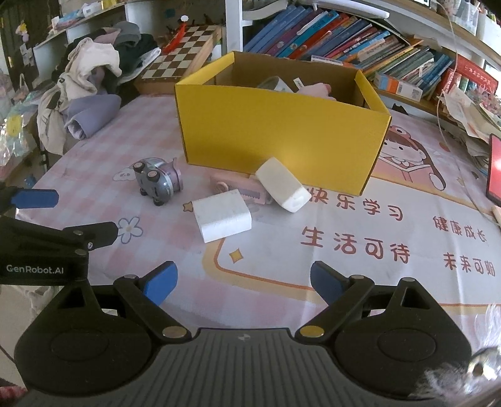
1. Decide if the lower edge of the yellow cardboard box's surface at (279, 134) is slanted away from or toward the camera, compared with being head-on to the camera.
away
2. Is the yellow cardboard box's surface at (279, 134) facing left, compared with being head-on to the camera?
yep
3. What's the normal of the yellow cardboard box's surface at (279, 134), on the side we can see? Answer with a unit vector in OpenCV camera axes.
[-0.24, 0.72, -0.65]
